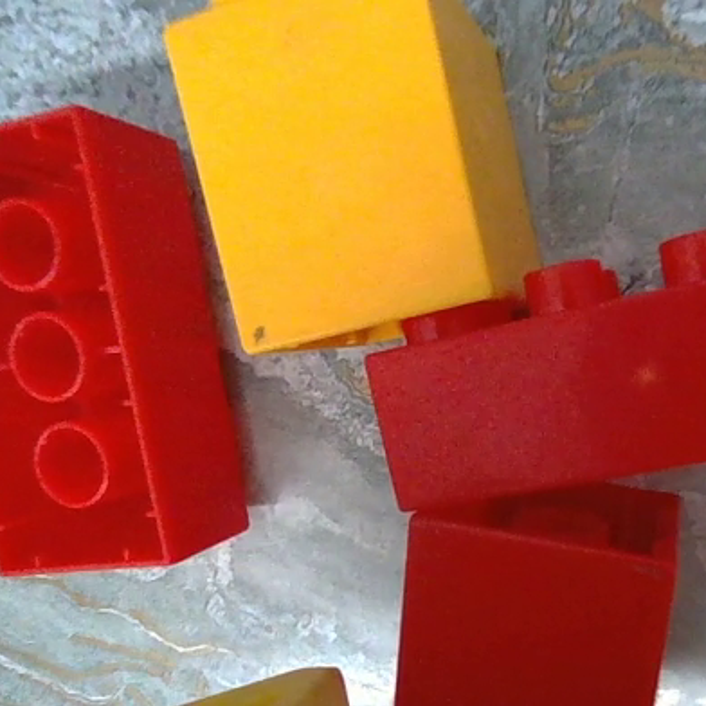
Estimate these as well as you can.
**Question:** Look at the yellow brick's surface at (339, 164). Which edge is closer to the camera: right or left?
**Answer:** right

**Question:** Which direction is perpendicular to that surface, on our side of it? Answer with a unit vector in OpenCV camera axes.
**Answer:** (-0.45, 0.04, -0.89)

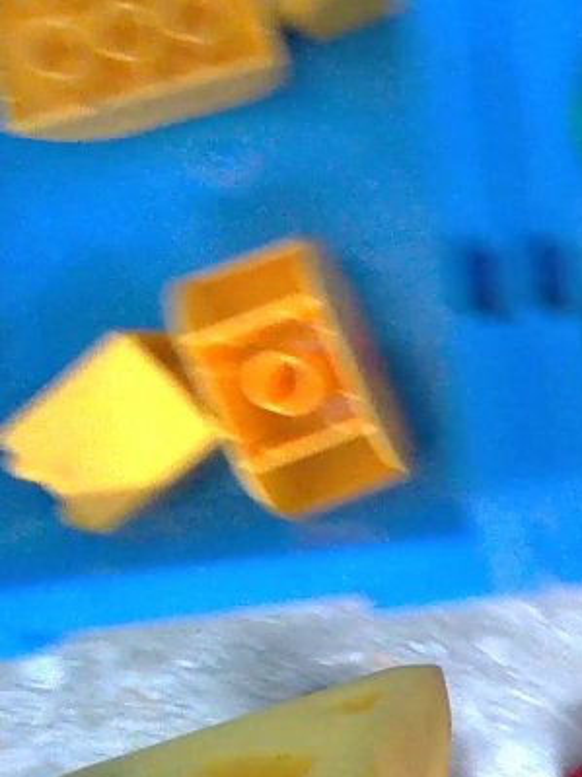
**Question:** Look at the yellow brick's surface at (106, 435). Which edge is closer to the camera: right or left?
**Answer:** right

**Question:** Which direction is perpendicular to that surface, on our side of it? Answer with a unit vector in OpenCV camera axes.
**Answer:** (-0.33, 0.09, -0.94)

